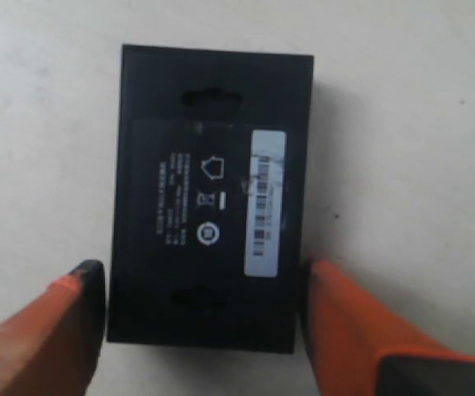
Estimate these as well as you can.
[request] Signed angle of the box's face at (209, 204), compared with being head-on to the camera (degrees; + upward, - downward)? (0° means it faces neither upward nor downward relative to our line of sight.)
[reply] -6
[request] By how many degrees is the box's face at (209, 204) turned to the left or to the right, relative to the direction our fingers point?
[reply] 2 degrees left
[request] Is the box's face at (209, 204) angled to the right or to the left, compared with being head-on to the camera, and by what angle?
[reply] 0 degrees
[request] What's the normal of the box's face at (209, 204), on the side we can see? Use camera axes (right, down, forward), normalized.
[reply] x=0.06, y=0.09, z=-0.99
